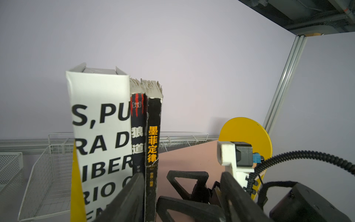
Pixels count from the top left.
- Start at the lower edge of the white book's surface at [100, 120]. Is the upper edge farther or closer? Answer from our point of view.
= closer
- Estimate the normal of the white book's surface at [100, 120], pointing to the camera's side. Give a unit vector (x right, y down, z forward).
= [0.48, 0.37, -0.80]
